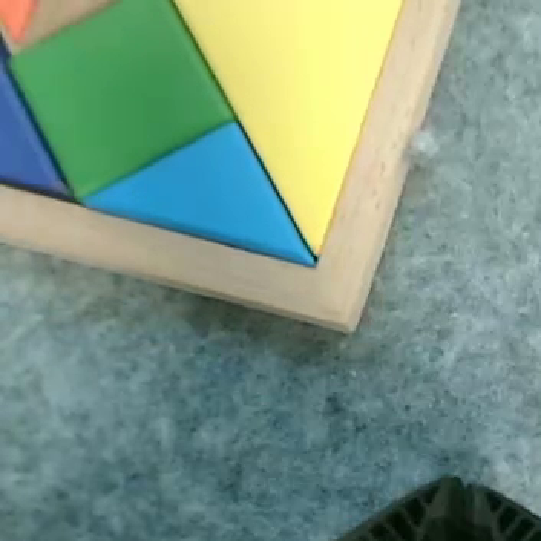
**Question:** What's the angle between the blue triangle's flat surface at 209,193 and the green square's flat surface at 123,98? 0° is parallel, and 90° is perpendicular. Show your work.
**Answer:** Normal (right, down, forward): (-0.25, -0.29, -0.92)
Other normal: (-0.26, -0.30, -0.92)
Result: 1°

